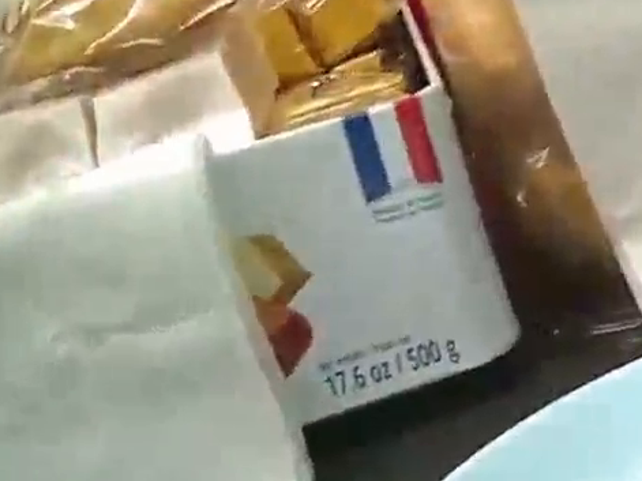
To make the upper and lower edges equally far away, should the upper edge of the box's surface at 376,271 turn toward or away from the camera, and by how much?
Turn it away from the camera by 16°
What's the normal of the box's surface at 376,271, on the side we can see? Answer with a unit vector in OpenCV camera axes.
(0.02, 0.26, -0.97)
